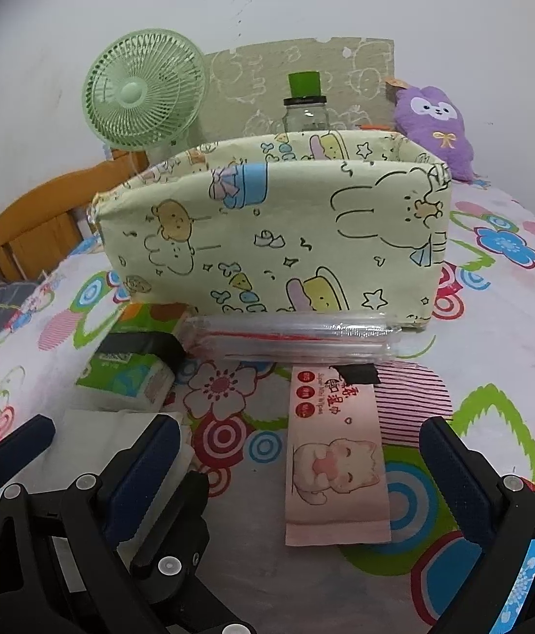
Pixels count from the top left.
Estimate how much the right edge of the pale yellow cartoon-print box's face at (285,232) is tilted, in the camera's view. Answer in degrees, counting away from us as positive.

-9

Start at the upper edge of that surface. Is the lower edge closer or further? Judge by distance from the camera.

further

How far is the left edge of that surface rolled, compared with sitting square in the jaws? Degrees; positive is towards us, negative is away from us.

-6

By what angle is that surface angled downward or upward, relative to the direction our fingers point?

down by 31 degrees

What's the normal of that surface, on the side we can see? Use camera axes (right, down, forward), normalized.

(-0.18, 0.67, -0.72)

